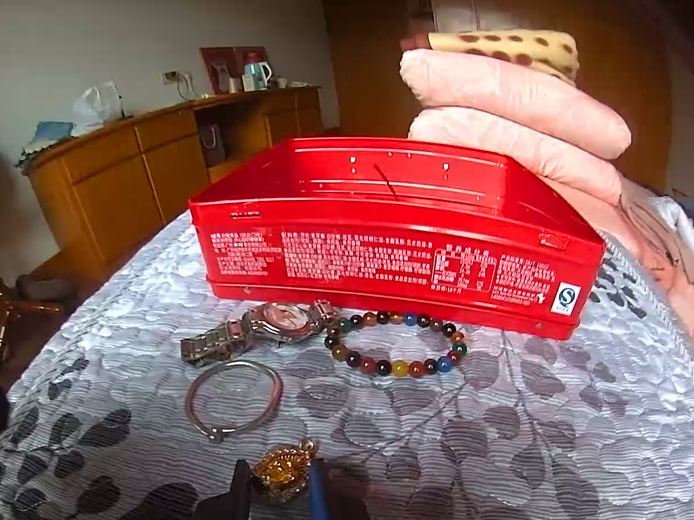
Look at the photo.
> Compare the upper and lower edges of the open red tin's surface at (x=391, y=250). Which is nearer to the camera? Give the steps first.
Normal (right, down, forward): x=-0.14, y=0.47, z=-0.87
Result: The upper edge
